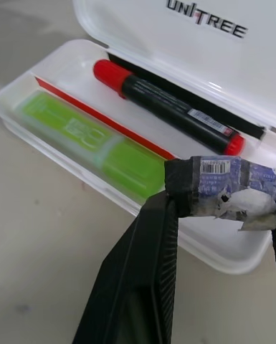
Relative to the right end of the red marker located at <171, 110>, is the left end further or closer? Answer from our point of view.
further

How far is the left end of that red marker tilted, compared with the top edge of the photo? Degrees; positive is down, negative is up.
-31

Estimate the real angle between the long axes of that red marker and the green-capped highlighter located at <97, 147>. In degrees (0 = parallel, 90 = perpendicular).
3°

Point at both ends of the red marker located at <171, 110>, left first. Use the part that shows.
<94, 64> and <240, 151>

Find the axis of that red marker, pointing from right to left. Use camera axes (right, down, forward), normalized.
(-0.73, -0.53, 0.44)

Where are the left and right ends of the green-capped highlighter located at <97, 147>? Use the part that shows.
<23, 100> and <161, 188>

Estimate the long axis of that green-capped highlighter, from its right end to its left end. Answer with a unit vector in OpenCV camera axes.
(-0.75, -0.48, 0.46)

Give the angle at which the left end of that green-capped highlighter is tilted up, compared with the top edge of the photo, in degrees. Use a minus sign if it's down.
33

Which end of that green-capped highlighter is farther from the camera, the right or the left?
the left end

